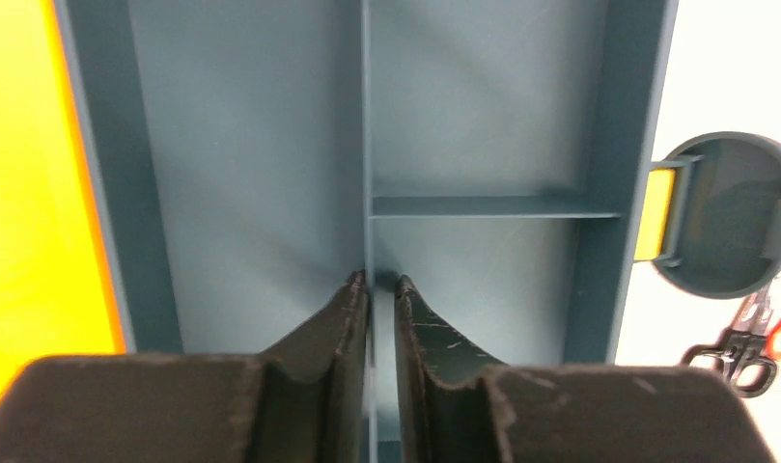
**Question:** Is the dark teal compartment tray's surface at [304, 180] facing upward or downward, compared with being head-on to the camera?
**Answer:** down

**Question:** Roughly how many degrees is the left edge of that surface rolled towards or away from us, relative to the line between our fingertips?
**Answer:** 2 deg away

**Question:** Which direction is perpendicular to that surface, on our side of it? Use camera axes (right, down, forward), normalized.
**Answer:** [0.00, 0.28, -0.96]

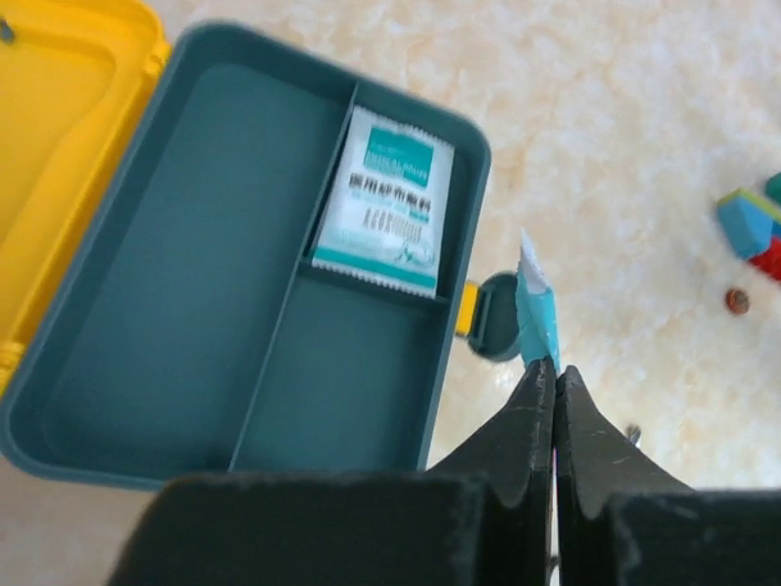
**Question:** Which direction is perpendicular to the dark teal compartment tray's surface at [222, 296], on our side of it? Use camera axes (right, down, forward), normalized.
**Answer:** [0.17, -0.29, -0.94]

